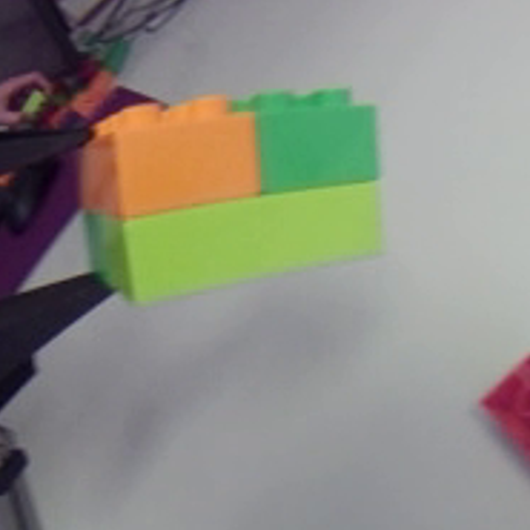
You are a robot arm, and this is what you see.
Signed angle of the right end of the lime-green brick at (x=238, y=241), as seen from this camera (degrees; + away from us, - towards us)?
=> 21
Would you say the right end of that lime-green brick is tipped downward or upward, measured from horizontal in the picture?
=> upward
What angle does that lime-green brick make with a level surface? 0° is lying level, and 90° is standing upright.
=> 41°
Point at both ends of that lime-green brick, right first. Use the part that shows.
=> (x=381, y=215) and (x=98, y=273)
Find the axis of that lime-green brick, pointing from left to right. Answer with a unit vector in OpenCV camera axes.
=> [0.91, -0.19, 0.37]
